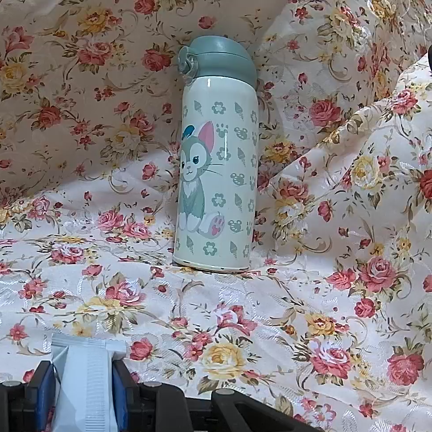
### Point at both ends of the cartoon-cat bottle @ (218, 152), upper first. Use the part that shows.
(212, 35) and (212, 271)

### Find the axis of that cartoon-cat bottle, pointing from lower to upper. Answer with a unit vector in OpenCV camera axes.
[0.07, -1.00, -0.01]

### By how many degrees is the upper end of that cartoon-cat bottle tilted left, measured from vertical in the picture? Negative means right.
0

